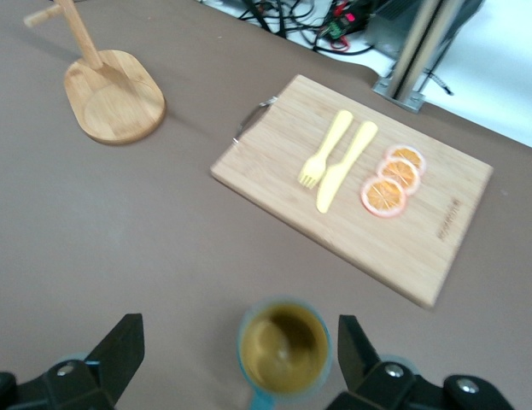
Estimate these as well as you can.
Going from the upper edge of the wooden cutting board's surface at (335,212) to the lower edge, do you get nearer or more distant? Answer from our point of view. Nearer.
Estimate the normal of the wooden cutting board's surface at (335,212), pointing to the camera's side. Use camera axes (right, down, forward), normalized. x=0.02, y=-0.46, z=-0.89
